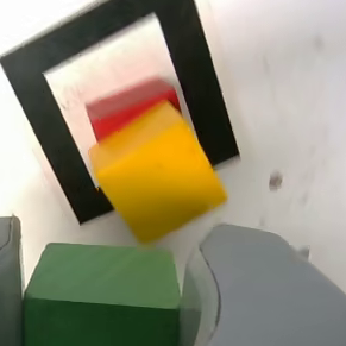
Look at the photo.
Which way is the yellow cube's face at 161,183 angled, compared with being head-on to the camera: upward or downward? Downward
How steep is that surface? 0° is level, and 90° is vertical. 5 degrees
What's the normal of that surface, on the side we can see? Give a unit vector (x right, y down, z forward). (0.15, 0.28, -0.95)
